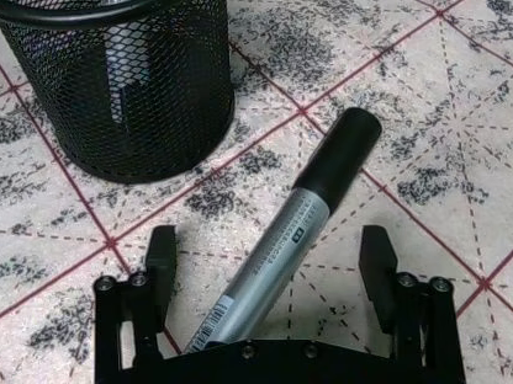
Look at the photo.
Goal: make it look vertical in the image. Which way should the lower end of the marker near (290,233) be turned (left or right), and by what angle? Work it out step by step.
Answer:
Ends: lower (205,367); upper (367,111)
Result: turn it 32° right
